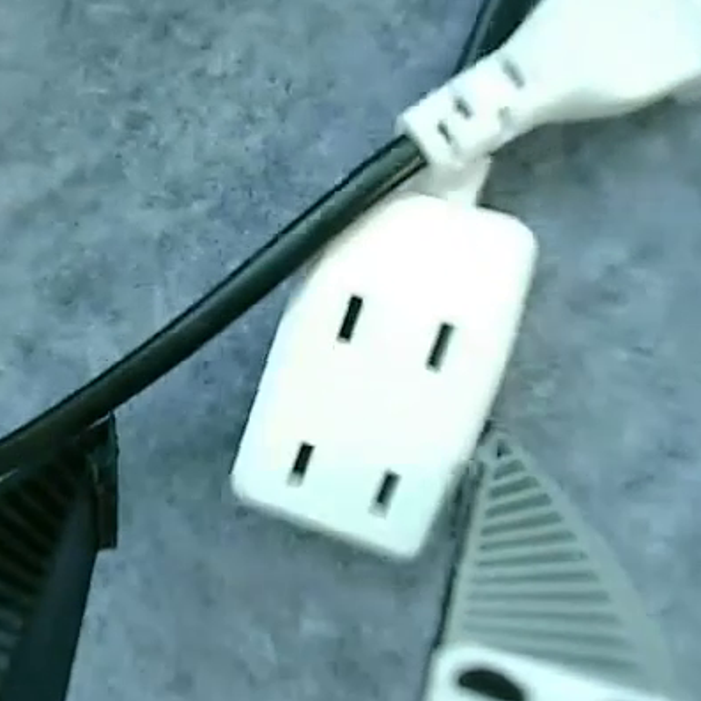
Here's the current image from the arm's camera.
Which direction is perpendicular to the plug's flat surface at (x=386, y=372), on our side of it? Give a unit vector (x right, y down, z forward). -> [-0.03, 0.18, -0.98]
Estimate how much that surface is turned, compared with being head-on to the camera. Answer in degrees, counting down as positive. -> 12
